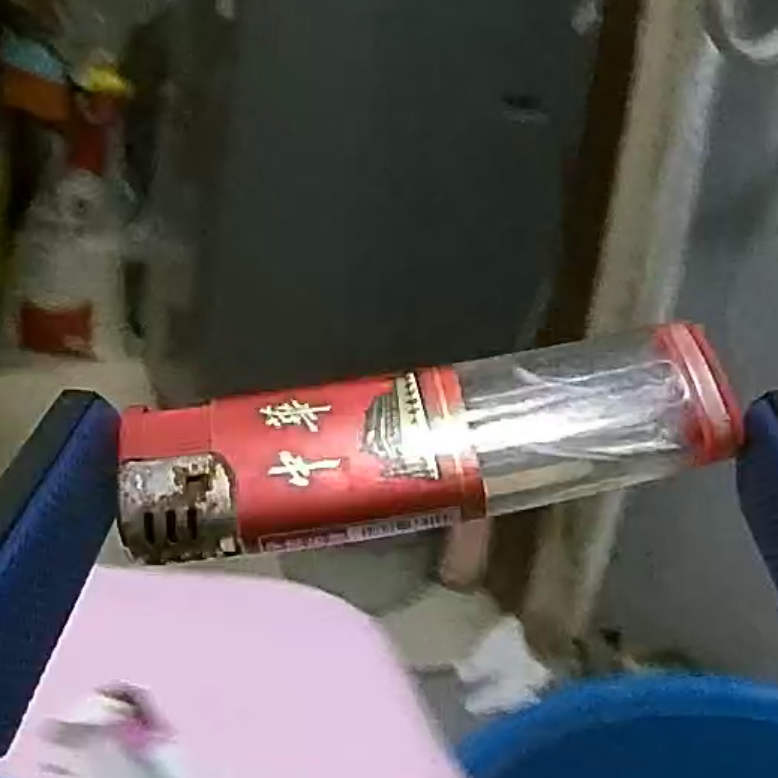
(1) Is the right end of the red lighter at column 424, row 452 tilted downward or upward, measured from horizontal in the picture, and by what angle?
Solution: Up by 9 degrees
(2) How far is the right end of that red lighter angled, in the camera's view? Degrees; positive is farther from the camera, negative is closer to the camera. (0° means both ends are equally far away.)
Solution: 4
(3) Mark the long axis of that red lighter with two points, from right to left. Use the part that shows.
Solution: column 735, row 389 and column 110, row 491
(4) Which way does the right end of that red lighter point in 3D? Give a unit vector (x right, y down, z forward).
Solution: x=0.99, y=-0.16, z=0.04
